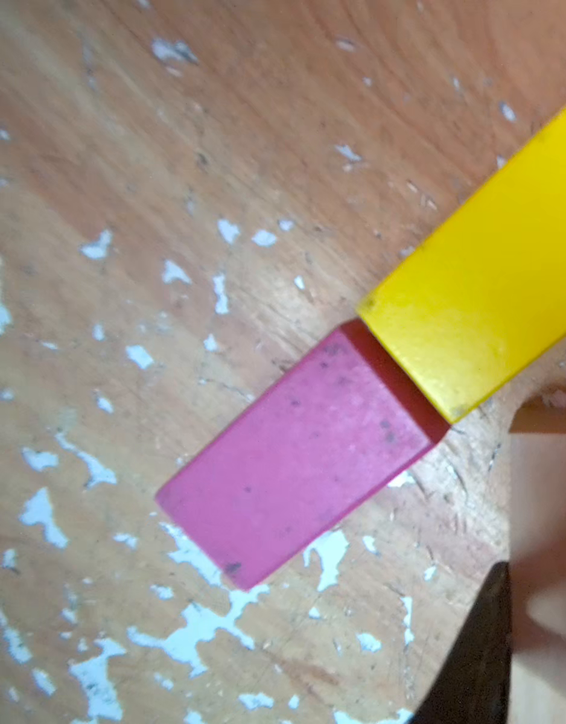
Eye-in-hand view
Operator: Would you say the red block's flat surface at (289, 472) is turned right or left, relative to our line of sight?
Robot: Left
